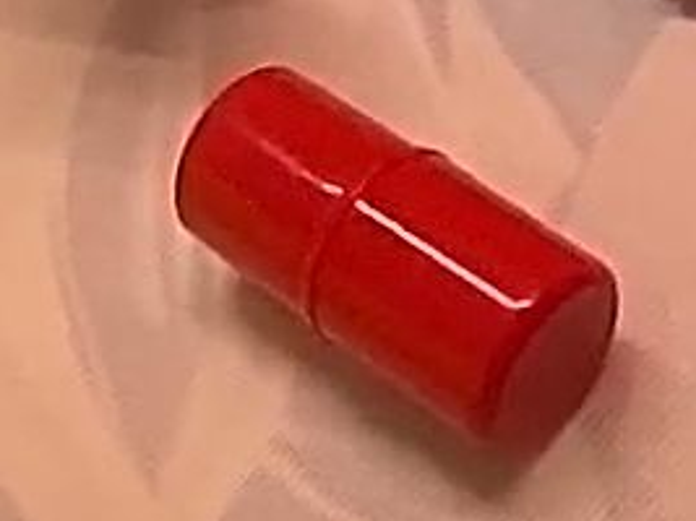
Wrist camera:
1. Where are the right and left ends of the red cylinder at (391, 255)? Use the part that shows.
(586, 390) and (200, 117)
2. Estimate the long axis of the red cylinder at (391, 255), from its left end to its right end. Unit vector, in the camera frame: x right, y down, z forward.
(0.72, 0.50, -0.48)
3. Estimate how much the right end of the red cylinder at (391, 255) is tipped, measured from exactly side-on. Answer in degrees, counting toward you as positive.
28
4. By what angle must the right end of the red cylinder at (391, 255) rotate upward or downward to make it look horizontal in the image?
turn it up by 35°
